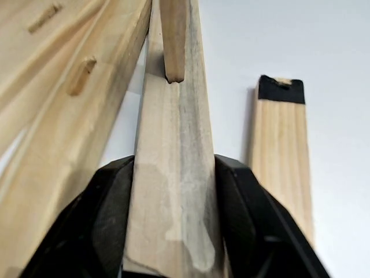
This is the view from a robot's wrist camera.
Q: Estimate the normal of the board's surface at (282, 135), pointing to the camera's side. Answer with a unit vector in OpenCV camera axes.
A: (-0.03, -0.50, -0.87)
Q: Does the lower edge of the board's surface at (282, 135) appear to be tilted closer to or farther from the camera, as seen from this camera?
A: Closer.
